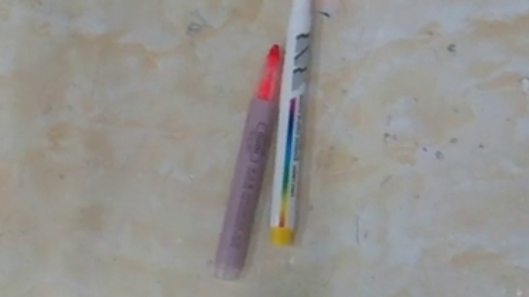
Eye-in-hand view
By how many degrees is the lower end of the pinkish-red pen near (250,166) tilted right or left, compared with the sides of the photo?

12 degrees left

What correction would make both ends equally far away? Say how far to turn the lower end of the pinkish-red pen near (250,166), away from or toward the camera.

Turn it 4 degrees away from the camera

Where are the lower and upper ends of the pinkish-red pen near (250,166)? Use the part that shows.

(225,279) and (276,45)

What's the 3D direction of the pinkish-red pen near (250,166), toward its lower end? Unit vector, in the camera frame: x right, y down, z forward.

x=-0.20, y=0.98, z=-0.09

